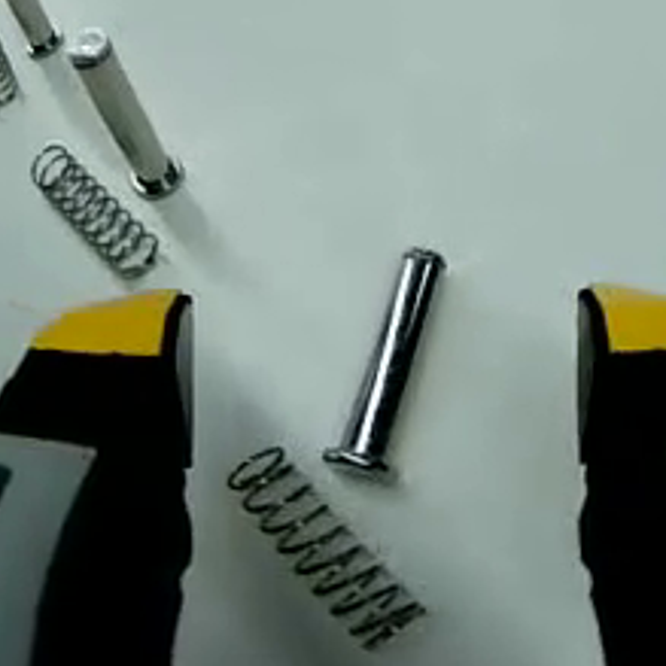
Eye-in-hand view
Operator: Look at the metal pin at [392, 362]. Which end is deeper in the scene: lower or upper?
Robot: the upper end
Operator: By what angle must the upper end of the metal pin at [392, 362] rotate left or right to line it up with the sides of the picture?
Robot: turn it left by 18°
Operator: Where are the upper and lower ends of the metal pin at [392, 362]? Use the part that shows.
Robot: [427, 250] and [354, 471]
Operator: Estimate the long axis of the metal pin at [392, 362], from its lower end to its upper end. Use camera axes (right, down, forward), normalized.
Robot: [0.33, -0.89, 0.31]
